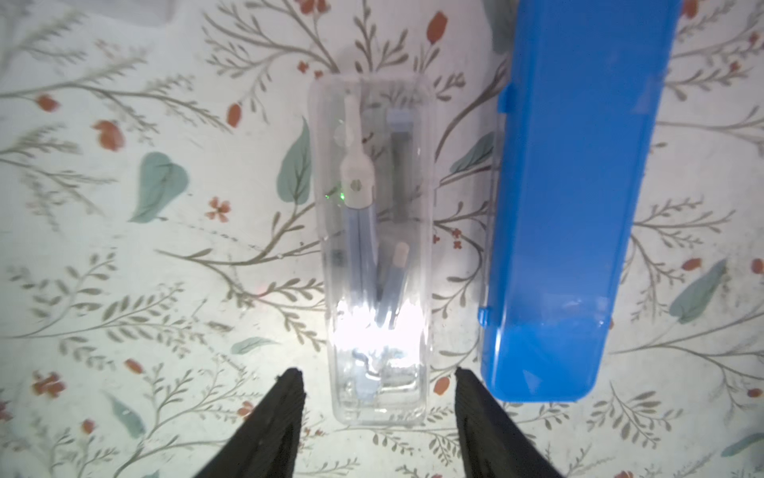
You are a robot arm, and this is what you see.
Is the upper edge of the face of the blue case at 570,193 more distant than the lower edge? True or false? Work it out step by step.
Normal (right, down, forward): (0.02, 0.26, -0.96)
Result: False.
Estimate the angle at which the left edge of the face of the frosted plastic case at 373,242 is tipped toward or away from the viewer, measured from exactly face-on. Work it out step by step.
Normal (right, down, forward): (0.03, 0.28, -0.96)
Result: 0°.
